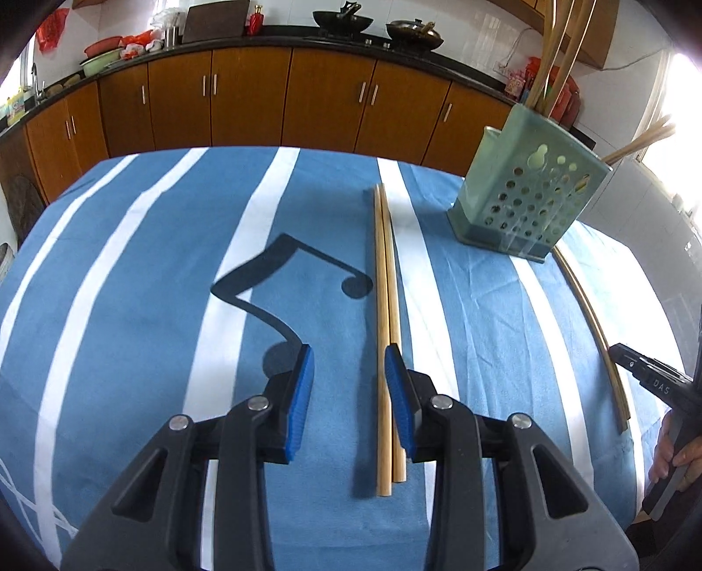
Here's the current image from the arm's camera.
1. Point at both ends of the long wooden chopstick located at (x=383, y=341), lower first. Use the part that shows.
(x=382, y=496) and (x=376, y=185)
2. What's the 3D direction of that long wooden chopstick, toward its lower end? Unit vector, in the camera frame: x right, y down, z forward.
(-0.04, 0.77, -0.63)
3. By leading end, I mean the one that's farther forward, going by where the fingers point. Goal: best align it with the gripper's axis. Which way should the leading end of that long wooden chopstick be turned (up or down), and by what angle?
turn it down by 36°
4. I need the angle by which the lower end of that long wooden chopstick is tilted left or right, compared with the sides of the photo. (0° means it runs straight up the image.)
right by 1°
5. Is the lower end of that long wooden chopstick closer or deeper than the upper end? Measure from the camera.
closer
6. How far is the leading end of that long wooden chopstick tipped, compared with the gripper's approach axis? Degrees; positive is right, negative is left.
3
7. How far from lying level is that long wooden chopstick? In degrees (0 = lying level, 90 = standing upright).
0°
